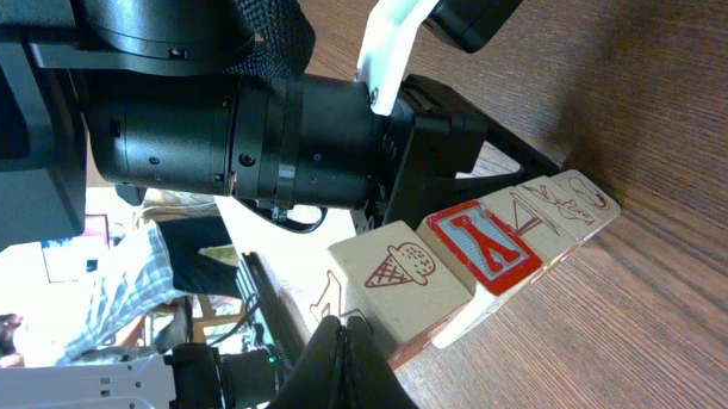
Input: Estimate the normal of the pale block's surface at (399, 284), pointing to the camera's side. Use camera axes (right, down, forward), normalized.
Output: x=0.36, y=-0.67, z=-0.65
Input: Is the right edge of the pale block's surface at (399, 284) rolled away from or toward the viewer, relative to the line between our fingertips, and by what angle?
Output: Away from the viewer by 19°
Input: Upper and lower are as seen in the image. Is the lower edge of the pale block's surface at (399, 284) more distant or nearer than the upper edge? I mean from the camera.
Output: Nearer
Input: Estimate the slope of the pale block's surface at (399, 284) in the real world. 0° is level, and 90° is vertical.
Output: 86°
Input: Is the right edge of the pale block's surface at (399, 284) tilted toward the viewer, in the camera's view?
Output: No
